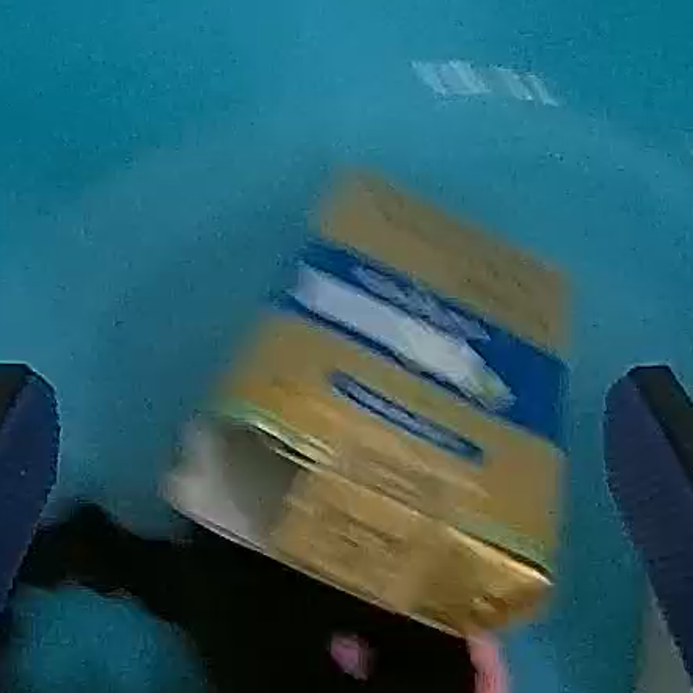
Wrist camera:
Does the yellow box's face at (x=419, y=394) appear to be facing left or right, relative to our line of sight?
Right.
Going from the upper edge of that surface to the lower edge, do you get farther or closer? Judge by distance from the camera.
Closer.
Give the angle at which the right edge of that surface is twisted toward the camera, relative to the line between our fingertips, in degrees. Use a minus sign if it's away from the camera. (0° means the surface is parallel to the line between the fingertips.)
-21
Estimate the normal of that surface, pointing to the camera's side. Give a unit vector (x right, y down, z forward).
(0.37, -0.67, -0.64)
